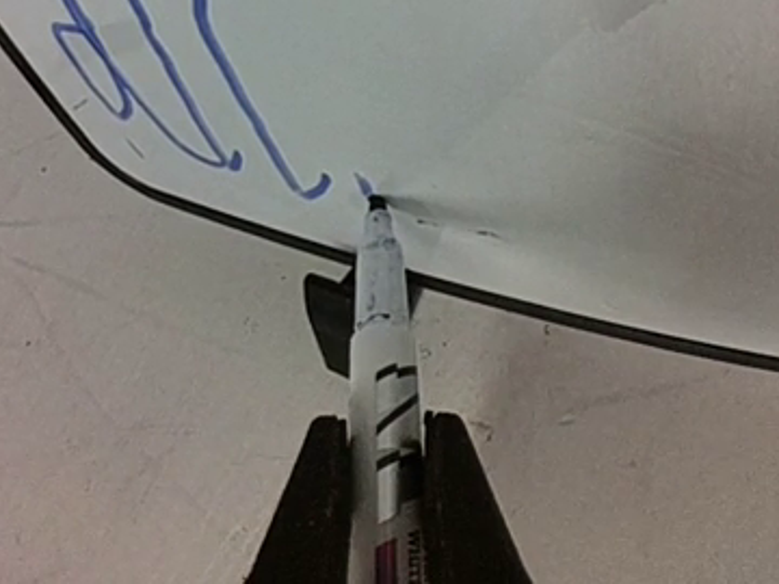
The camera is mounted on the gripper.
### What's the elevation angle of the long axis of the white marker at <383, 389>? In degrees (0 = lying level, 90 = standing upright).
30°.

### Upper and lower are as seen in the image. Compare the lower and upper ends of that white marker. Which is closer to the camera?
Lower.

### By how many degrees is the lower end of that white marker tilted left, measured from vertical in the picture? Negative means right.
-1

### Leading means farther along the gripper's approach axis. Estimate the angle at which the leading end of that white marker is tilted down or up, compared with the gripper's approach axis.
Up by 1°.

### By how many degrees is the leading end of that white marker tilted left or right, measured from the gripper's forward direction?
Left by 1°.

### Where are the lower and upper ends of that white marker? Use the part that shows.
<389, 583> and <379, 195>

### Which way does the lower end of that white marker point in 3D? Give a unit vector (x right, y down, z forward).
x=0.02, y=0.71, z=-0.71

